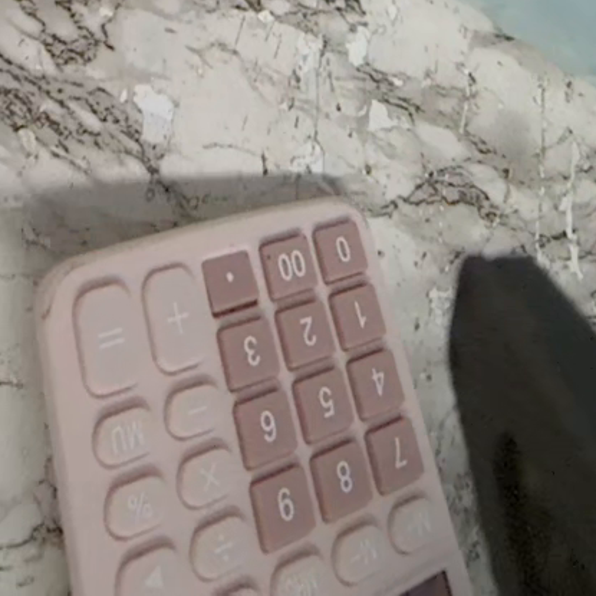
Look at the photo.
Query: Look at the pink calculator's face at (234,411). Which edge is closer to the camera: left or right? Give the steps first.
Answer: Normal (right, down, forward): (0.53, 0.10, -0.84)
Result: The left edge
